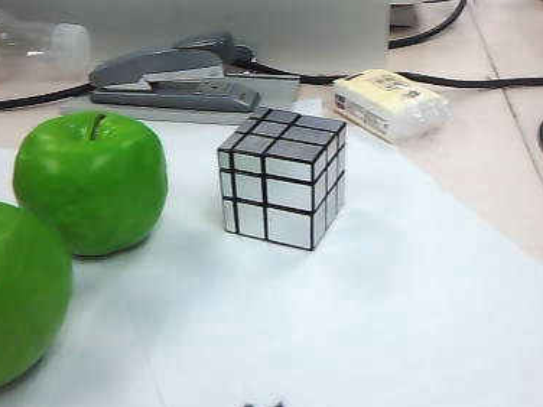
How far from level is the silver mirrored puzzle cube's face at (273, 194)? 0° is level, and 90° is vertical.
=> 89°
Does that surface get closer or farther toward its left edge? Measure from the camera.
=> Farther
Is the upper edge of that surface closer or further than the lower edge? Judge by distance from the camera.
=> Closer
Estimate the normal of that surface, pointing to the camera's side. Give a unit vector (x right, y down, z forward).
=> [-0.40, 0.50, -0.77]
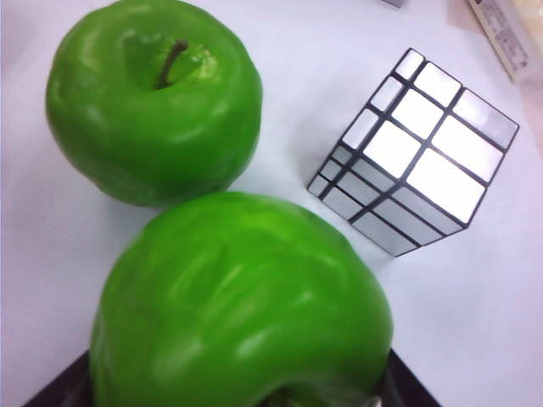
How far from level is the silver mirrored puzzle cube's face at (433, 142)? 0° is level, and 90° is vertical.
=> 0°
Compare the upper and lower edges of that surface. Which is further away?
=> The upper edge
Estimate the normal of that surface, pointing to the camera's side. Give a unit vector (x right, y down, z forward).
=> [0.14, -0.30, -0.94]
